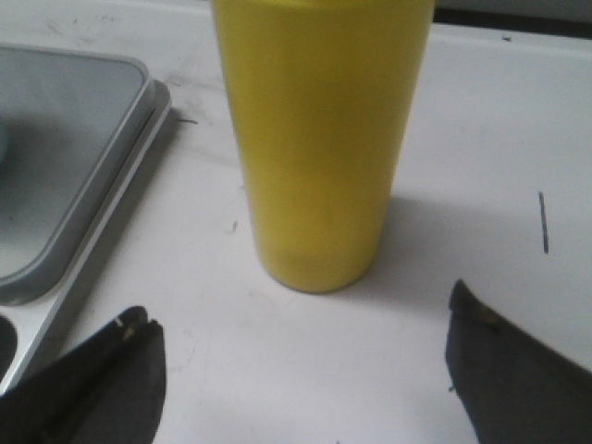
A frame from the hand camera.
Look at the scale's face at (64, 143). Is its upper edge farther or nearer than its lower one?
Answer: Farther.
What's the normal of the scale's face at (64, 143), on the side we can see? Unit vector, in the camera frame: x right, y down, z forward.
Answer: [-0.01, -0.56, -0.83]
